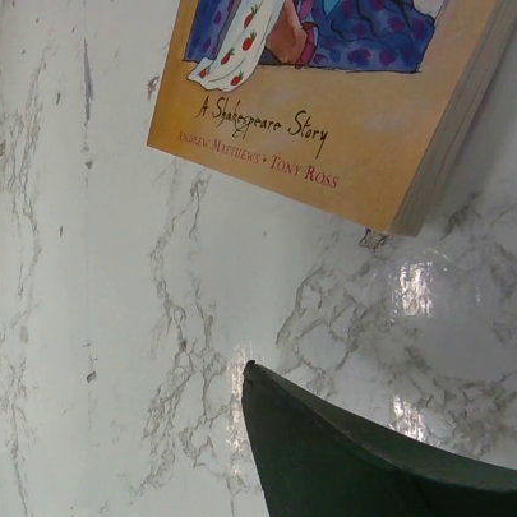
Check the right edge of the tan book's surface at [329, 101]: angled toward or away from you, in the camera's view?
toward
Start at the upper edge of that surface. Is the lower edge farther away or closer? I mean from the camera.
closer
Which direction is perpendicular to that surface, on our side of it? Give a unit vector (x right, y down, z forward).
[-0.70, -0.10, -0.70]
